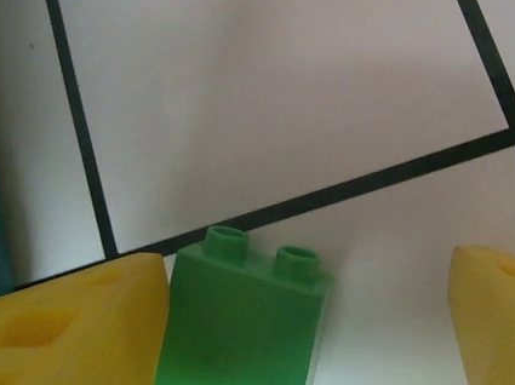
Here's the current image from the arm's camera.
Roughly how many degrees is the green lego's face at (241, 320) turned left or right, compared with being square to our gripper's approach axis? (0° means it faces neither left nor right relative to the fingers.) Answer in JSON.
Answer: {"direction": "left", "degrees": 9}
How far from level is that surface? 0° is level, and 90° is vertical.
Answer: 4°.
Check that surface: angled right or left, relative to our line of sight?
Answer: Left.
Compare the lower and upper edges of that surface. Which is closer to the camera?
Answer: Upper.
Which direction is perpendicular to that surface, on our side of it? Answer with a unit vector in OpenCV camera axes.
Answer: (-0.22, 0.07, -0.97)
